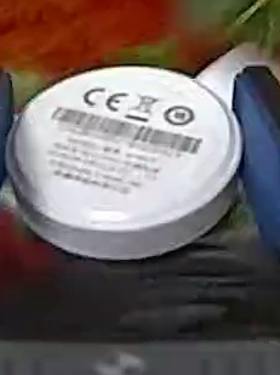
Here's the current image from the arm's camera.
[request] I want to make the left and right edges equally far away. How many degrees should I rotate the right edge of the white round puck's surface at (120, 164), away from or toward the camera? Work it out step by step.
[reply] Normal (right, down, forward): [-0.09, -0.54, -0.84]
Result: turn it away from the camera by 7 deg
